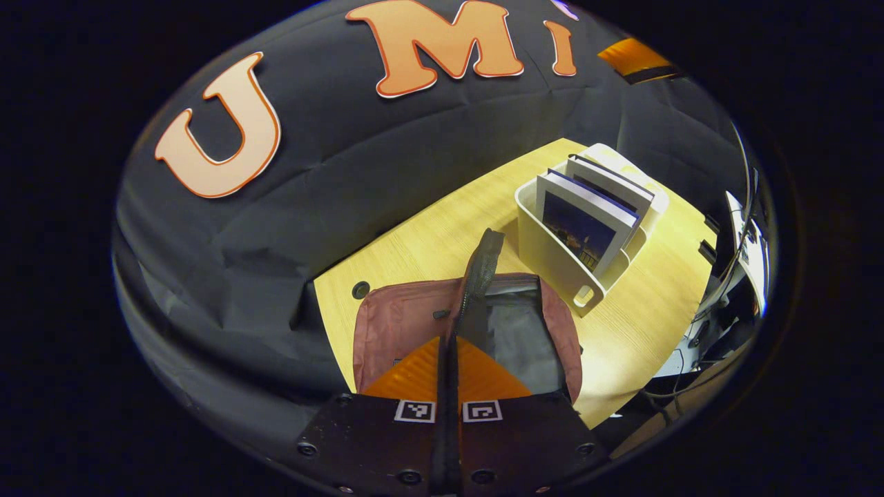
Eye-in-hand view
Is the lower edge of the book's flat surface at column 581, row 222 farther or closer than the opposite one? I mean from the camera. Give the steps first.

Normal (right, down, forward): x=-0.81, y=0.56, z=-0.15
Result: farther

